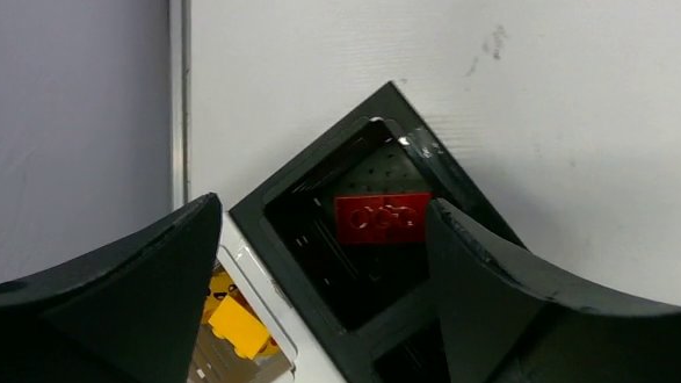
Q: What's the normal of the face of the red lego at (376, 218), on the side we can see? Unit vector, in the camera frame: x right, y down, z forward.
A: (-0.17, -0.02, -0.99)
